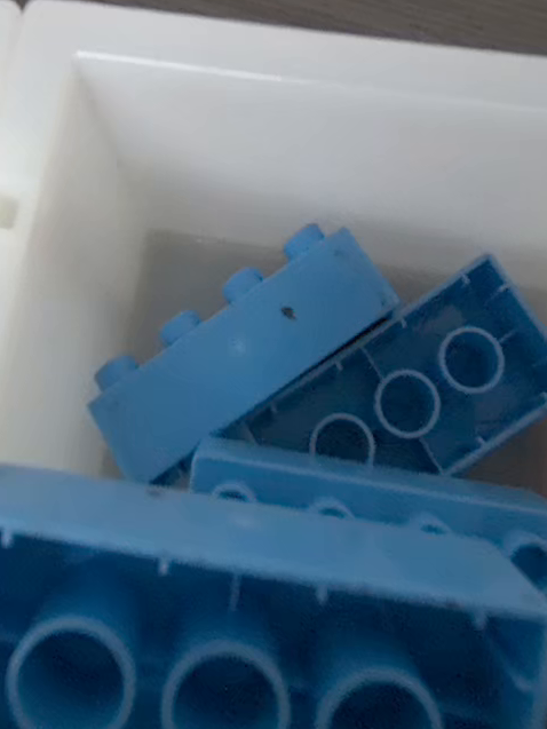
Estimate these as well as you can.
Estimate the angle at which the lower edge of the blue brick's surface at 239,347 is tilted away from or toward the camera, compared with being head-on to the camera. 11° toward
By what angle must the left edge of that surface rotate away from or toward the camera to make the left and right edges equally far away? Turn it 3° toward the camera
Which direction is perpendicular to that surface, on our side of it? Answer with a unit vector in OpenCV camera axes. x=-0.01, y=-0.17, z=-0.99
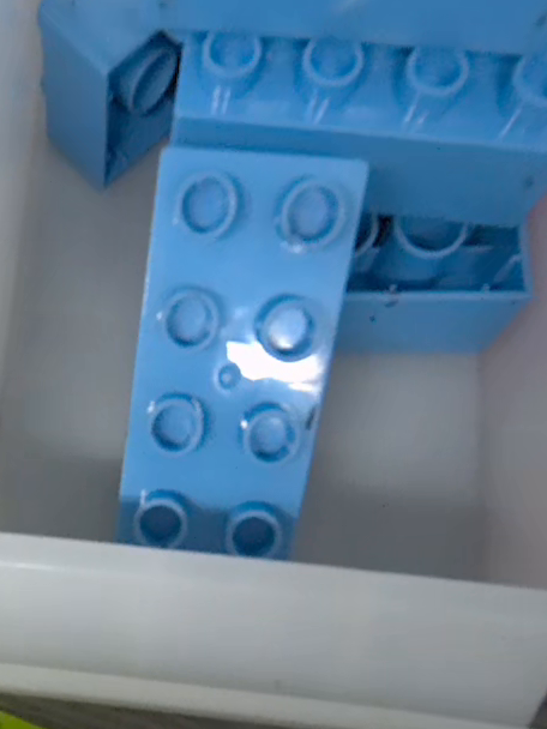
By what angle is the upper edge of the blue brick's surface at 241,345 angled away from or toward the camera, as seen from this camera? 3° toward
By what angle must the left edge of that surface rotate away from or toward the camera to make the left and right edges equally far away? Turn it 4° away from the camera
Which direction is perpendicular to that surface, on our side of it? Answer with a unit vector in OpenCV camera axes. x=0.10, y=0.07, z=-0.99
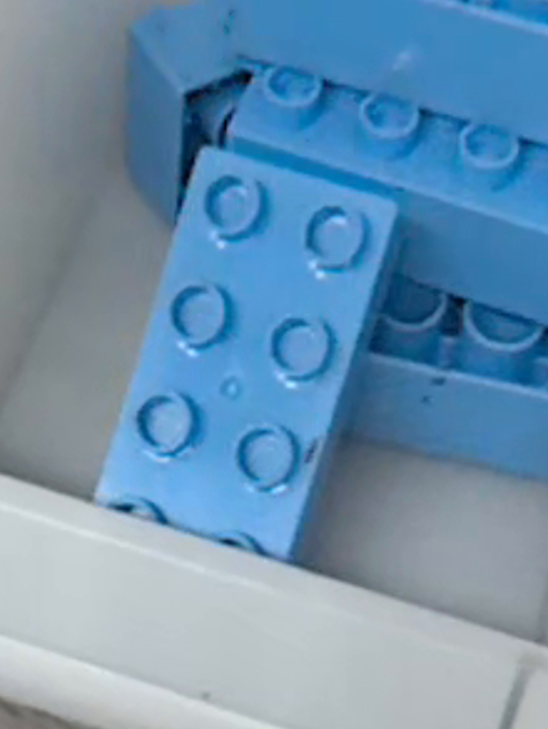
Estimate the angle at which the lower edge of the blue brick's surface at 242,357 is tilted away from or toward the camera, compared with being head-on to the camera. 12° toward
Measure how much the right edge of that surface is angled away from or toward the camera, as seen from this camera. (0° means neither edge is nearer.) 9° toward
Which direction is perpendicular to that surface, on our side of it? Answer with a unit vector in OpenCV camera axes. x=-0.13, y=-0.19, z=-0.97
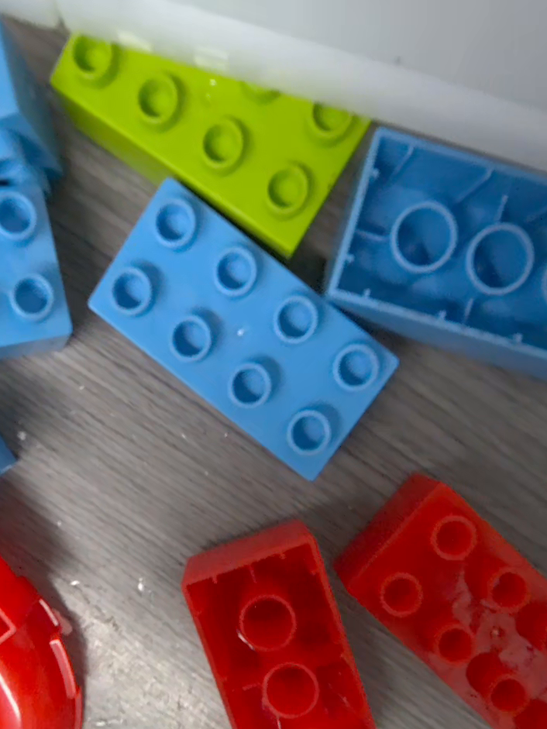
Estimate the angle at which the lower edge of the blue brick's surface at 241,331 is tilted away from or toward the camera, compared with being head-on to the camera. 6° toward
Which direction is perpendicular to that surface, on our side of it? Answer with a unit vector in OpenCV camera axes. x=0.08, y=-0.05, z=-0.99
